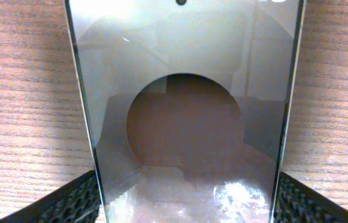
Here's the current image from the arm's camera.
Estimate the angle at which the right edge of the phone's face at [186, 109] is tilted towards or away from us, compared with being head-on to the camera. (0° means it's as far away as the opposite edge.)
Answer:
2 degrees towards us
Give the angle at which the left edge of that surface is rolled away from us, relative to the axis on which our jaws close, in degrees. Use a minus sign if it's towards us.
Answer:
2
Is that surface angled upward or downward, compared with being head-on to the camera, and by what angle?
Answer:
19 degrees downward
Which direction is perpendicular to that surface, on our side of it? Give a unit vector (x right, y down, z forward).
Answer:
x=-0.09, y=0.33, z=-0.94
